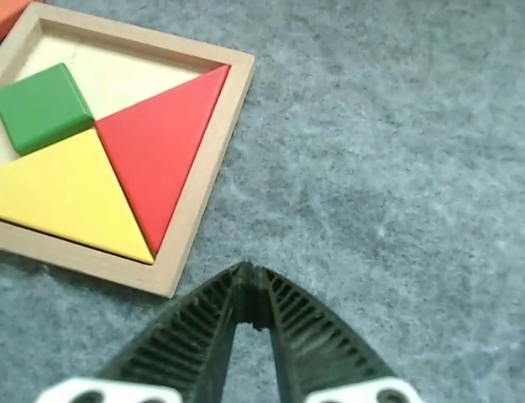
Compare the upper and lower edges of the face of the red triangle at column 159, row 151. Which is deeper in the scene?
the upper edge

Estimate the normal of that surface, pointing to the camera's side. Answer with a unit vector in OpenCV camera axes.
(0.01, -0.35, -0.94)

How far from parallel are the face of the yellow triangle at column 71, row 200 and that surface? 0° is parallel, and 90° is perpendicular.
2 deg

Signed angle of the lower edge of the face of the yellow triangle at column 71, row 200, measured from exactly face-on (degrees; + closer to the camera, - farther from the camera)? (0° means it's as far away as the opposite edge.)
22

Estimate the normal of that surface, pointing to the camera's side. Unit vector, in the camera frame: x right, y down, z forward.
(-0.01, -0.34, -0.94)

